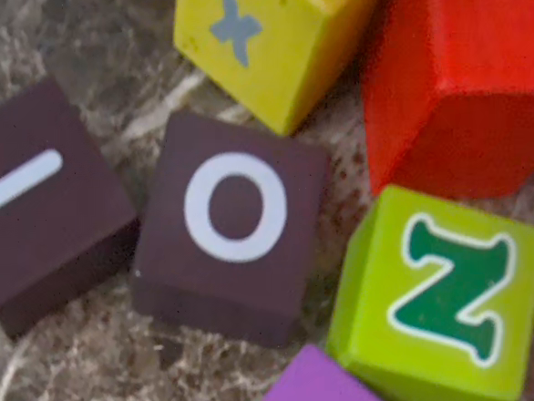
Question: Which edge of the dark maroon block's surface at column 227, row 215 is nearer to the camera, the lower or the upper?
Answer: the lower edge

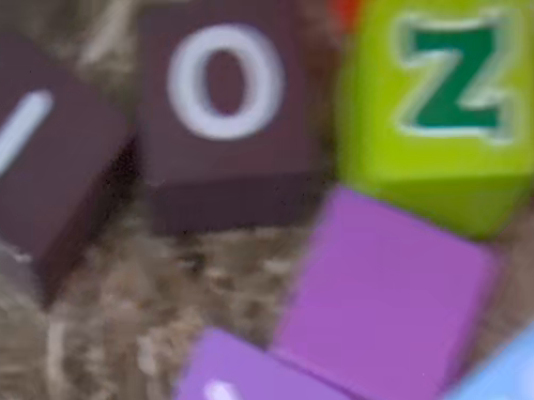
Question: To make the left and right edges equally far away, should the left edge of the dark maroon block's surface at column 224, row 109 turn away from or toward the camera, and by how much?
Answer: turn it 5 degrees away from the camera

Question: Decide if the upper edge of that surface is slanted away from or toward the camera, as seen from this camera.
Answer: away from the camera

